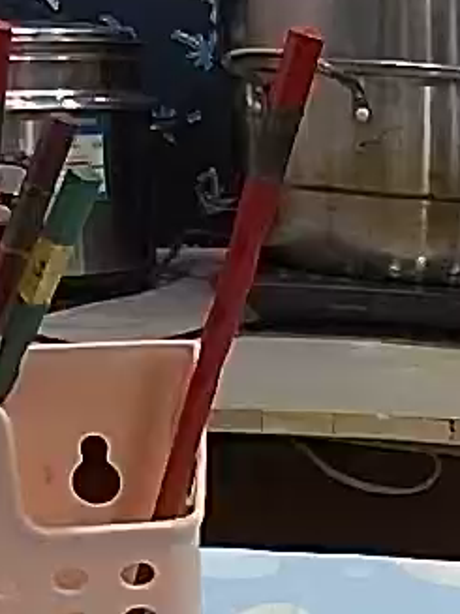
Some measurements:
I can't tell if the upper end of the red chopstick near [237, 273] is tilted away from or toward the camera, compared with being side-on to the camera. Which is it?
Toward
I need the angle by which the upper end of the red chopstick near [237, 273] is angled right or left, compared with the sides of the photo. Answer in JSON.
{"direction": "right", "degrees": 17}
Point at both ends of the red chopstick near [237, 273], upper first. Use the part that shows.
[309, 31] and [162, 519]
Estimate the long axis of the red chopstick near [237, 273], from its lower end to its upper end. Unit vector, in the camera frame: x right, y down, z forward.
x=0.28, y=-0.90, z=-0.33
